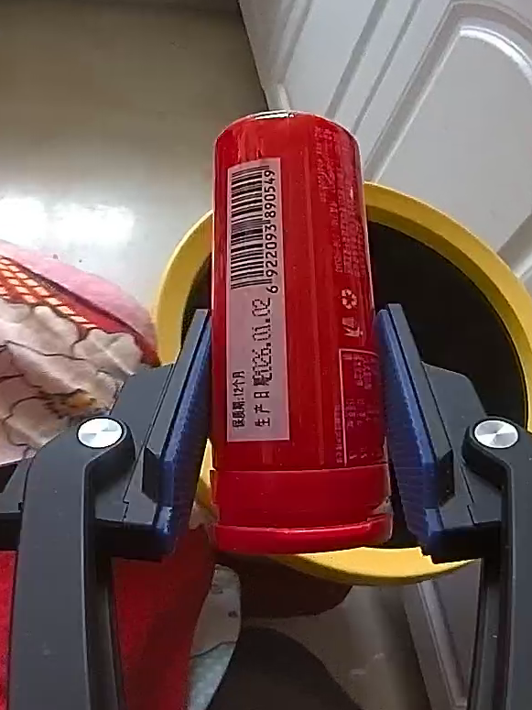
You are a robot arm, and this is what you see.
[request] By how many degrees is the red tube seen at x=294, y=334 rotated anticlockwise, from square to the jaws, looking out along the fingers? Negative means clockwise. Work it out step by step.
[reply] Ends: upper x=290, y=112; lower x=298, y=553
Axis, lower to upper (right, down, forward): x=0.00, y=-0.98, z=0.18
Fingers: x=0.03, y=-0.52, z=0.85
Result: 1
